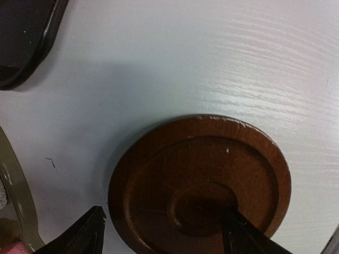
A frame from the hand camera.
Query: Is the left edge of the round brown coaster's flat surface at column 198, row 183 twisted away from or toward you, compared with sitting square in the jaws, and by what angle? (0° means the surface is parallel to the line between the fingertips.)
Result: 5 degrees away.
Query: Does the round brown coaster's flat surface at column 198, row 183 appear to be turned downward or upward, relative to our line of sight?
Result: Down.
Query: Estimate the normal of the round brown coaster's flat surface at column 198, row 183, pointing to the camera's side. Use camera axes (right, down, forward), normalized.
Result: x=-0.05, y=0.16, z=-0.99
